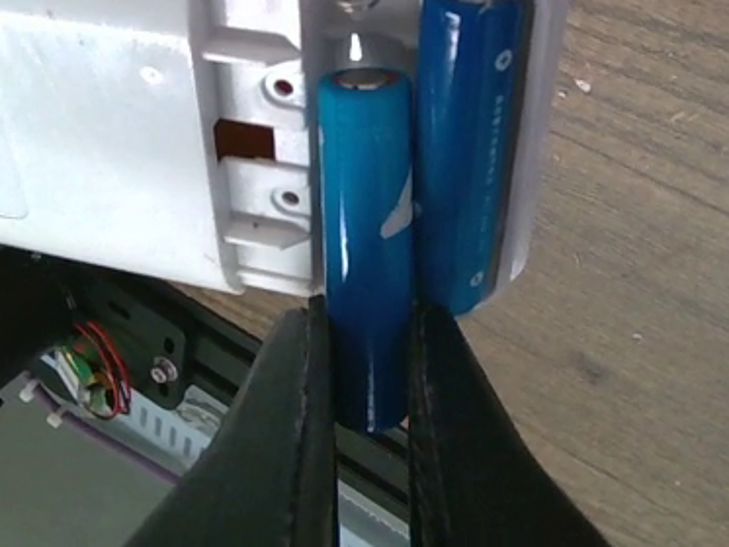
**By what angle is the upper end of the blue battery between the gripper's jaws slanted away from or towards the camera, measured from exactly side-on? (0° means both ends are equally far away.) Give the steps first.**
Ends: upper <364, 67>; lower <370, 431>
Axis, lower to upper (right, down, forward): x=-0.02, y=-0.85, z=-0.53
Result: 31 degrees towards

